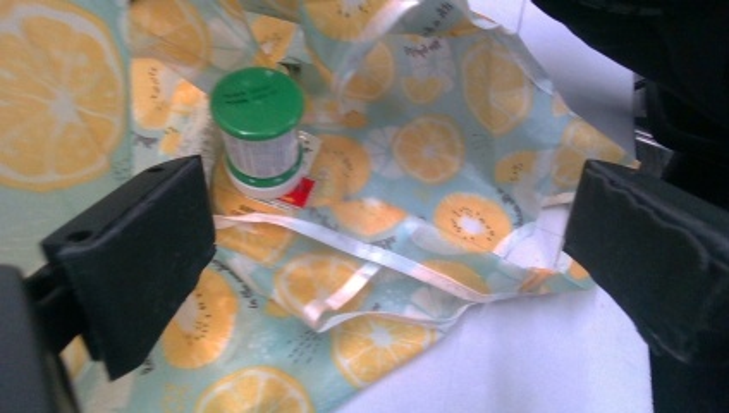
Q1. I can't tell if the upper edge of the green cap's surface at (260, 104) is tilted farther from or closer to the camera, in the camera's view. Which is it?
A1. farther from the camera

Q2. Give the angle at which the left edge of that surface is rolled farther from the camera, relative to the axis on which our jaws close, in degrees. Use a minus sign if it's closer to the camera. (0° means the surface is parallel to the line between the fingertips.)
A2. -7

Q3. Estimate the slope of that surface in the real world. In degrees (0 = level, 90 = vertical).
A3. 3°

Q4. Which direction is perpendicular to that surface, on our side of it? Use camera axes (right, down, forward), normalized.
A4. (0.12, -0.48, -0.87)

